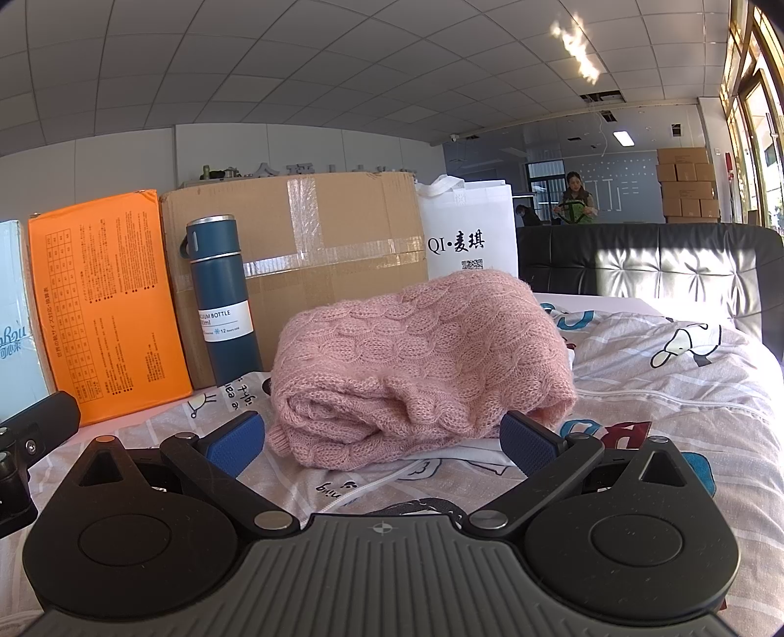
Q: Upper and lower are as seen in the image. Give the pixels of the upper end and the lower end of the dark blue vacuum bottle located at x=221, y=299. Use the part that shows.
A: x=209, y=216 and x=238, y=381
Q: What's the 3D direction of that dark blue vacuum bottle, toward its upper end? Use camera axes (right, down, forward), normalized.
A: (-0.12, -0.98, -0.19)
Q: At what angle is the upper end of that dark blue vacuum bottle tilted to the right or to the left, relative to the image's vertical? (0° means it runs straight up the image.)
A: 10 deg left
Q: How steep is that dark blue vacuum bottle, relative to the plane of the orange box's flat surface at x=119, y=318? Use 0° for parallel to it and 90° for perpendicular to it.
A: 1 deg
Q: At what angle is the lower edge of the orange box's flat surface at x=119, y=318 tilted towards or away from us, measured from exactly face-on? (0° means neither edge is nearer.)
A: 4 deg away
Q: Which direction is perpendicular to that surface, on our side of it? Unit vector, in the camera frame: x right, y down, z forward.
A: (0.57, 0.07, -0.82)
